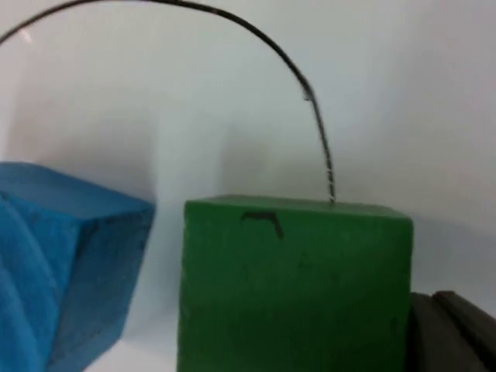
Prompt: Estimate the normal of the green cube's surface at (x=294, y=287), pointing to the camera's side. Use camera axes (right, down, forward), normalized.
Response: x=-0.13, y=0.00, z=-0.99

